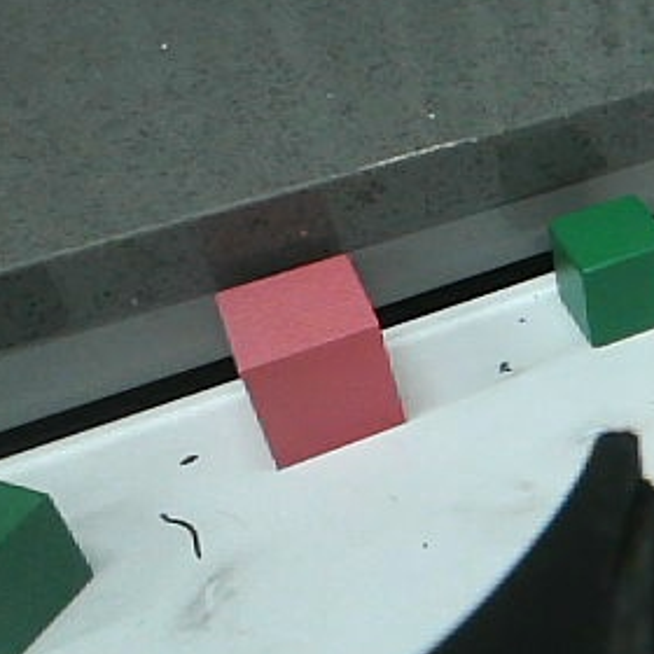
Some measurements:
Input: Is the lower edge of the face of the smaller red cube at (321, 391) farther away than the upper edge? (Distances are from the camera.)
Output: Yes.
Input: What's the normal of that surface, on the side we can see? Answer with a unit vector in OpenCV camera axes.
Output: x=0.22, y=0.58, z=-0.79
